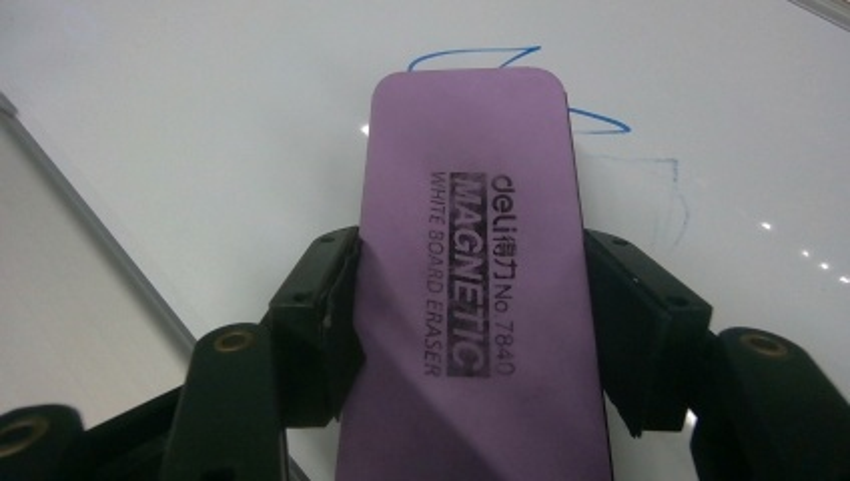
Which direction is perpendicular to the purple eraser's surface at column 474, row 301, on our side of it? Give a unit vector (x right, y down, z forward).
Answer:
x=-0.08, y=-0.34, z=-0.94
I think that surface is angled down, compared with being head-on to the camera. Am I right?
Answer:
No
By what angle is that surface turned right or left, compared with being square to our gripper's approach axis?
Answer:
7° left
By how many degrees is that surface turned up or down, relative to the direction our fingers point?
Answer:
37° up
